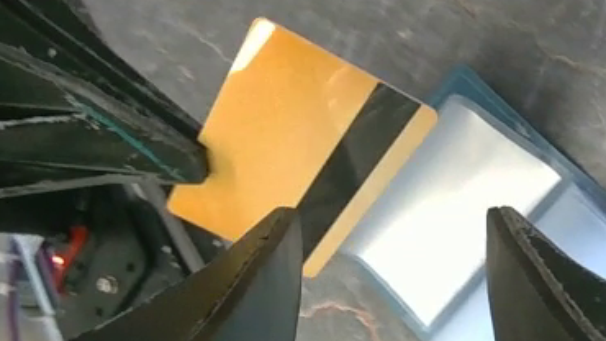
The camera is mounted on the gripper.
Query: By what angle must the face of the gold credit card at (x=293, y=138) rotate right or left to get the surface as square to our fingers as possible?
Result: Turn it right by 9 deg
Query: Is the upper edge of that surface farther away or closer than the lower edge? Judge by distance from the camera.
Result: Closer
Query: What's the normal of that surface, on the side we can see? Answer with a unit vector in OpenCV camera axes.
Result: [-0.25, 0.65, -0.72]
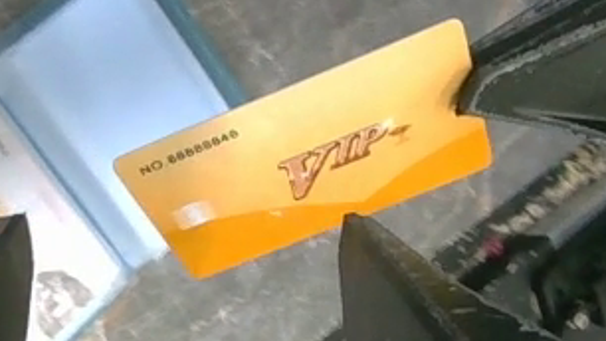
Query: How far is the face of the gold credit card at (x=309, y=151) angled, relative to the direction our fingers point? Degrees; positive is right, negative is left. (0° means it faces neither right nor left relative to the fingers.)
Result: 8
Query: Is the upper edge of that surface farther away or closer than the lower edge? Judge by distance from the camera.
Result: Closer
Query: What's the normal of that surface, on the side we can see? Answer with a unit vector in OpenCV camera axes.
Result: [0.24, 0.61, -0.76]
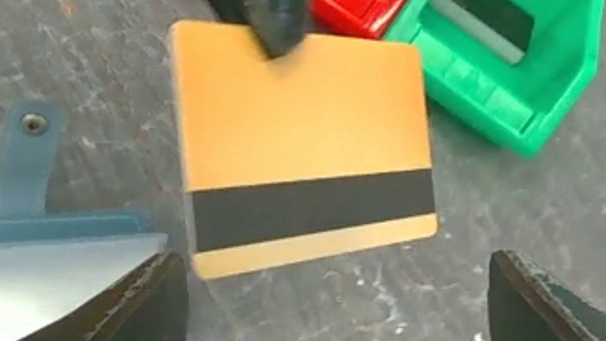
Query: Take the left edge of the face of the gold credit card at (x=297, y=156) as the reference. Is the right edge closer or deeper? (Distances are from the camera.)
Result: Deeper
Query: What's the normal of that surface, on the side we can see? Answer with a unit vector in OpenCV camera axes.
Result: [0.68, -0.07, -0.73]
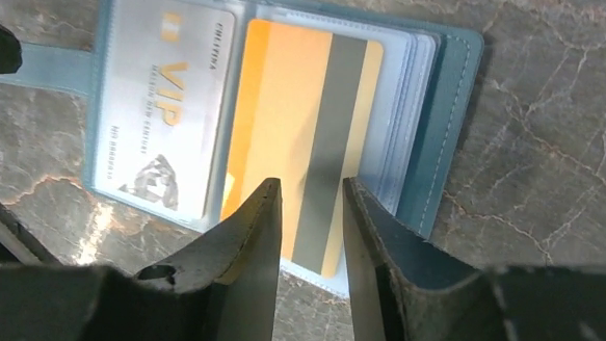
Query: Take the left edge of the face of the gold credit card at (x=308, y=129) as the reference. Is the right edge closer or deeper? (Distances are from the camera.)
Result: Closer
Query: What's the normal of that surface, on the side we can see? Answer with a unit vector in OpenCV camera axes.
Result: [-0.39, 0.23, -0.89]
